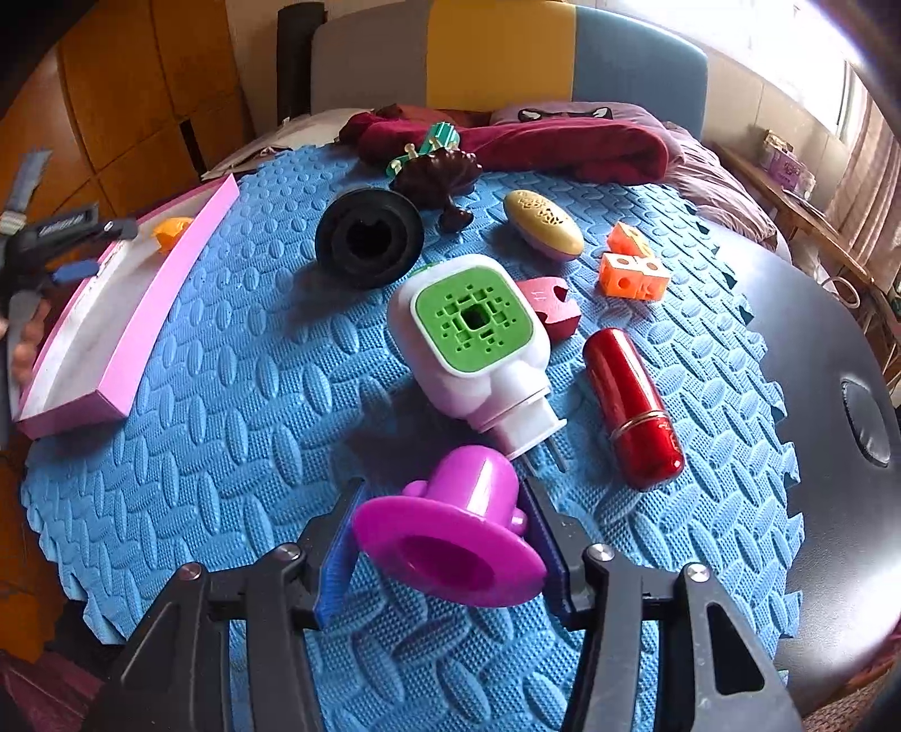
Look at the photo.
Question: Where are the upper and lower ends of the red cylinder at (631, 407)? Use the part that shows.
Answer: (602, 328) and (654, 487)

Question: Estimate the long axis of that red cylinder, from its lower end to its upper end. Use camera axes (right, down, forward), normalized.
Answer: x=-0.04, y=-0.79, z=0.62

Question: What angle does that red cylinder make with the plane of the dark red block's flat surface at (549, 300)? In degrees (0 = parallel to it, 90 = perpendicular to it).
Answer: 2°

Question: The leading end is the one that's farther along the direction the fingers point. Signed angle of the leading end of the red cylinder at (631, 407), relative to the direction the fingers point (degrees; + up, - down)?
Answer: 42

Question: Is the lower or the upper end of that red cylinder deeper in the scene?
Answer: The upper end

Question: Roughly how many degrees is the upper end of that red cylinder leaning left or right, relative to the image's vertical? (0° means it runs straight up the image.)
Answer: Left by 18°

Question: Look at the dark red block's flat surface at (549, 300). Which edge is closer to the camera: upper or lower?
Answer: The lower edge

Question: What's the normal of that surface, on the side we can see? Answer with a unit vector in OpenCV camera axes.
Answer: x=0.01, y=-0.59, z=-0.81

